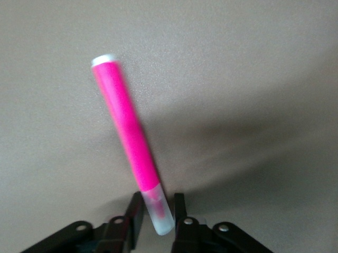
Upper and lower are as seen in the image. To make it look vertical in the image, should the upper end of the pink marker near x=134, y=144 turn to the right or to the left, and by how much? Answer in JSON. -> {"turn": "right", "degrees": 21}
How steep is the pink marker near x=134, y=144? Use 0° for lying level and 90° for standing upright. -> 1 degree
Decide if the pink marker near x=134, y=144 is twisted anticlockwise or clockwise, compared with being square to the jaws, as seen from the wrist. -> Anticlockwise
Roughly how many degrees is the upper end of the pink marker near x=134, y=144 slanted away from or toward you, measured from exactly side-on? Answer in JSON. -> {"direction": "toward", "degrees": 6}
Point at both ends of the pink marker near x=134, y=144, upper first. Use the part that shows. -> x=101, y=55 and x=168, y=232
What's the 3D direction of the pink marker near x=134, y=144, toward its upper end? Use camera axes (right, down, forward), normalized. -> [-0.34, -0.94, -0.07]
